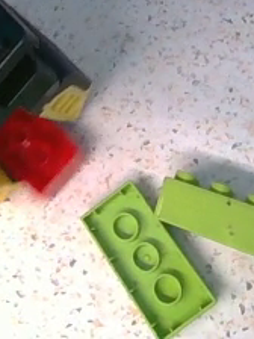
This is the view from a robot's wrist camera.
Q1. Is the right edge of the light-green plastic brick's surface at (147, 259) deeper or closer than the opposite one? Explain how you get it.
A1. Normal (right, down, forward): (-0.21, -0.13, -0.97)
Result: closer

